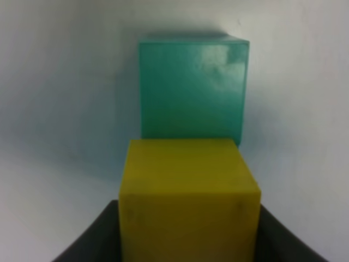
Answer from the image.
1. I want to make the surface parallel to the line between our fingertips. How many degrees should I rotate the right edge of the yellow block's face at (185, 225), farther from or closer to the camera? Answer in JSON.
{"turn": "closer", "degrees": 4}
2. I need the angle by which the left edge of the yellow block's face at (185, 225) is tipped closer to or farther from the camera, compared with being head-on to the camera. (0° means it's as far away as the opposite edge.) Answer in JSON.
{"direction": "closer", "degrees": 6}
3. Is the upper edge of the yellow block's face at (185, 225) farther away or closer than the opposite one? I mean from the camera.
Closer.
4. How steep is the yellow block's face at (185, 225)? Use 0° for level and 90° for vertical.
4 degrees.
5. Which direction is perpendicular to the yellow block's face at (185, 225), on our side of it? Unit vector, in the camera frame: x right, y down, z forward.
[0.06, 0.30, -0.95]
